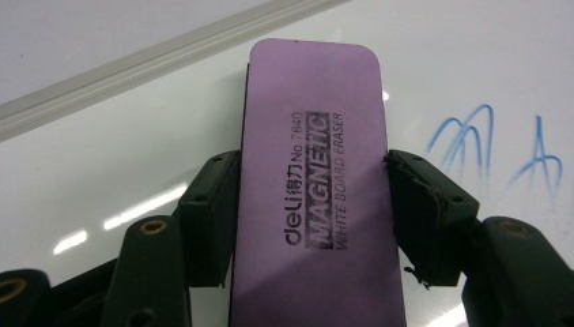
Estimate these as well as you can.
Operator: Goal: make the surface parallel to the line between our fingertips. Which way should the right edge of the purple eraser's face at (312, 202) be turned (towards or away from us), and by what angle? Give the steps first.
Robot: Normal (right, down, forward): (0.06, -0.35, -0.94)
Line between the fingertips: (1.00, 0.00, 0.00)
Result: turn it 3 degrees towards us
